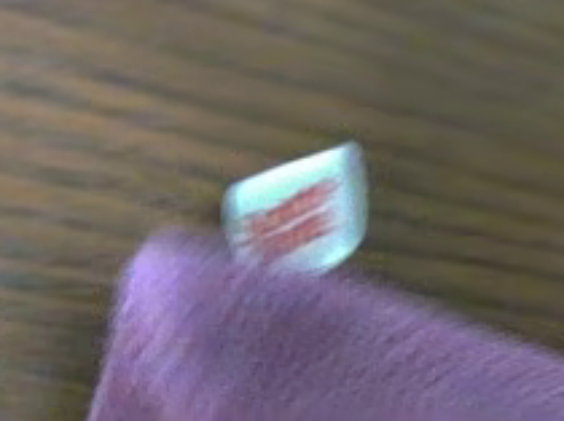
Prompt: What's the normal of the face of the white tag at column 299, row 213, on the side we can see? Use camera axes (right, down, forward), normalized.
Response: (0.12, -0.24, -0.96)

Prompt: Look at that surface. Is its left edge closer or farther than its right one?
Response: Closer.

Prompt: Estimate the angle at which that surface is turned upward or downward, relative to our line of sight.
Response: 14 degrees upward.

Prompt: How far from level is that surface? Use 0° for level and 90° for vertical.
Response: 2 degrees.

